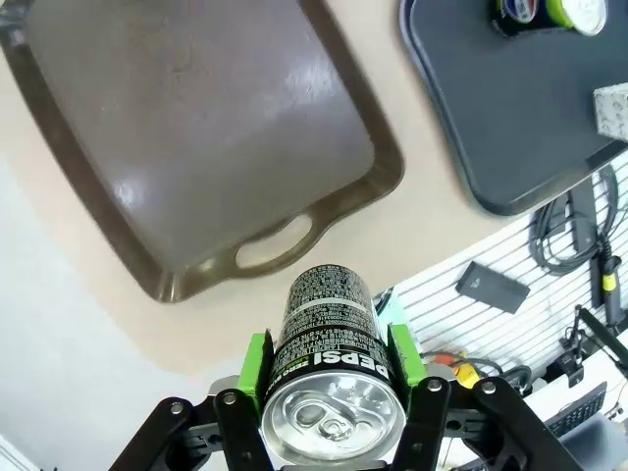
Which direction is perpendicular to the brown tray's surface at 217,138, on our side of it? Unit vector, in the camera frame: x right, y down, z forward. [0.05, 0.41, -0.91]
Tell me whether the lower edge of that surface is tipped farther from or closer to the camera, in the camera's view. Farther from the camera.
